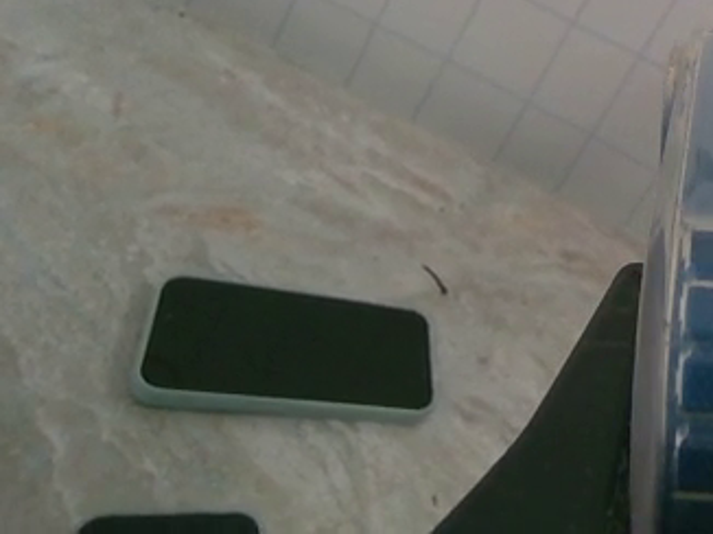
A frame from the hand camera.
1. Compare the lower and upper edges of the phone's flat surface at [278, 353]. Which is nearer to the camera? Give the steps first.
Normal (right, down, forward): x=0.32, y=-0.64, z=-0.69
Result: lower
